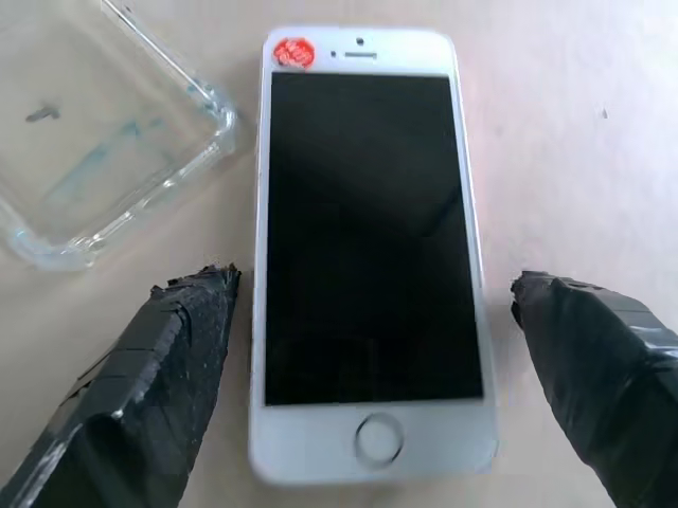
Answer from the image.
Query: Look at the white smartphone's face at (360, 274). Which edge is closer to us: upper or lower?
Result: Lower
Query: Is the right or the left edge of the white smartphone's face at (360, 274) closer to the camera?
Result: Left
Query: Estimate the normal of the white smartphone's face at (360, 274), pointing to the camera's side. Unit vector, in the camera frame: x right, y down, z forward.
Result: (0.10, -0.30, -0.95)
